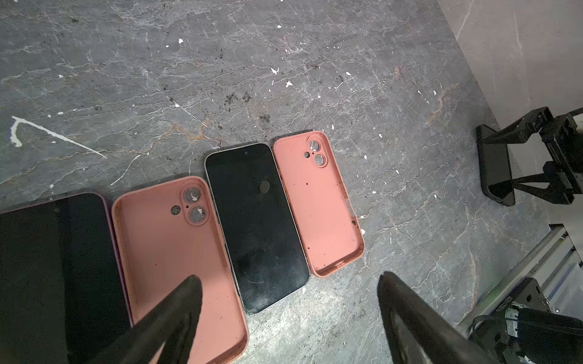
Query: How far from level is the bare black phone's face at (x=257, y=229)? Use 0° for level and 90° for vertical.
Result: 2 deg
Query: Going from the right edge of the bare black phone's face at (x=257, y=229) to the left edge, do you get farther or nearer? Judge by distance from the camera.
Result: nearer
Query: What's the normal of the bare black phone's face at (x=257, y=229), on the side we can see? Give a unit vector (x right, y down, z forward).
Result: (0.36, -0.21, -0.91)
